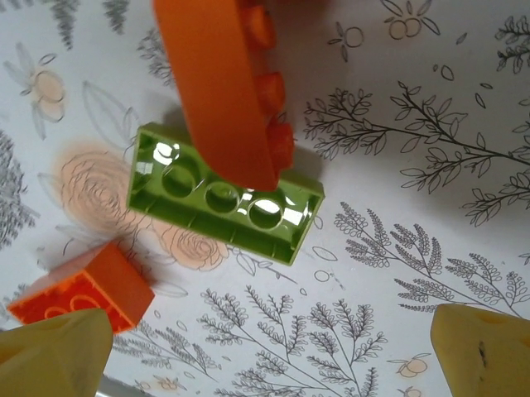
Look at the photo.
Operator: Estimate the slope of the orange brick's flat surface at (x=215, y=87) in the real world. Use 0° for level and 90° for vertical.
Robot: 1°.
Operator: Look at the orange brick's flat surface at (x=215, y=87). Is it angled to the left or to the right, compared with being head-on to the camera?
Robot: Left.
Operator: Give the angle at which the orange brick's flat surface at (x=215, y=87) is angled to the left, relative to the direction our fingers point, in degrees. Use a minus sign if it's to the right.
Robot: 6
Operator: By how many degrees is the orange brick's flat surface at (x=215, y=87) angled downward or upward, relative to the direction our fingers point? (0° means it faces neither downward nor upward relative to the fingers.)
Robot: 0°.
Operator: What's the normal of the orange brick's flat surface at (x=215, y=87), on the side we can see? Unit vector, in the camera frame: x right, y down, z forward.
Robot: [-0.11, 0.42, -0.90]
